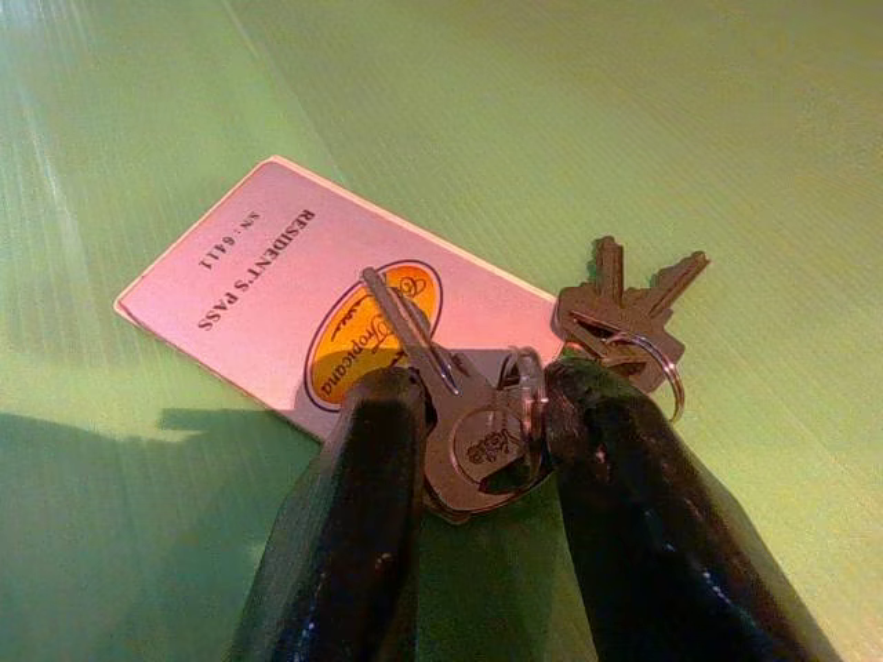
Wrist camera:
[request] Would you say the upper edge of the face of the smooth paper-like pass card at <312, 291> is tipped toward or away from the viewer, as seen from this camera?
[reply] away
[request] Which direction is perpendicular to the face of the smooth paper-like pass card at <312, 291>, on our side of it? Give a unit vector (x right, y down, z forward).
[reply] x=0.01, y=-0.52, z=-0.86
